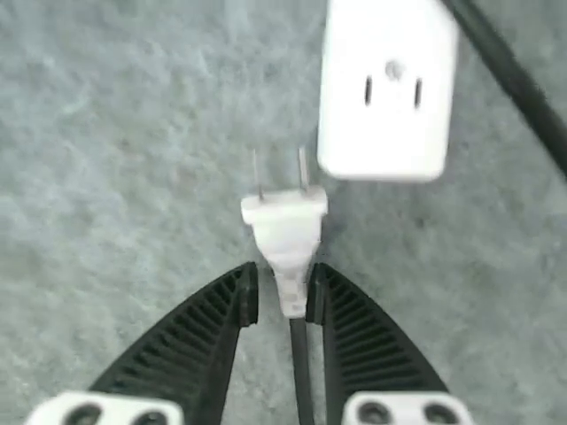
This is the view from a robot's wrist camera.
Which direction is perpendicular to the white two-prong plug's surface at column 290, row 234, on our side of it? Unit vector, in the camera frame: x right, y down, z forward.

(0.04, 0.33, -0.94)

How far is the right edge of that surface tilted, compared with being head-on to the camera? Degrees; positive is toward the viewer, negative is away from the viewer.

-3

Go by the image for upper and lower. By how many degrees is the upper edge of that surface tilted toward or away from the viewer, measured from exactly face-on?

22° toward the viewer.

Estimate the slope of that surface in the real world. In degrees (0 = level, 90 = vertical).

3°.

